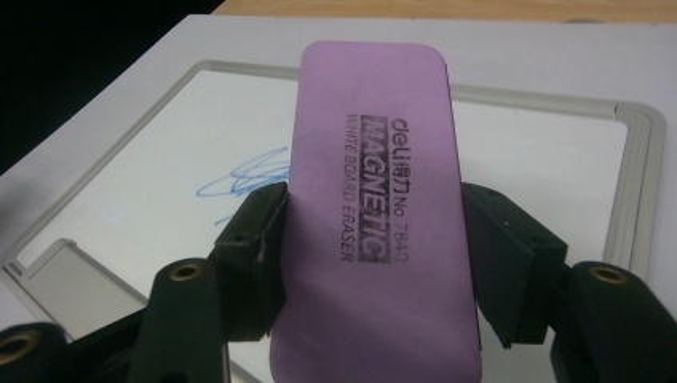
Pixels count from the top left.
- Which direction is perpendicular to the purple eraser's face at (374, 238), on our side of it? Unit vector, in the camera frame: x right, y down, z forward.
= [-0.05, -0.35, -0.94]
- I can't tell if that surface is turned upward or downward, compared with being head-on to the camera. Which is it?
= Up
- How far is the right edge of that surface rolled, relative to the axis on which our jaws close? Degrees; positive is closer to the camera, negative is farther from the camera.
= 3
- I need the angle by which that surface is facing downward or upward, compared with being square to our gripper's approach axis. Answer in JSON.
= {"direction": "up", "degrees": 38}
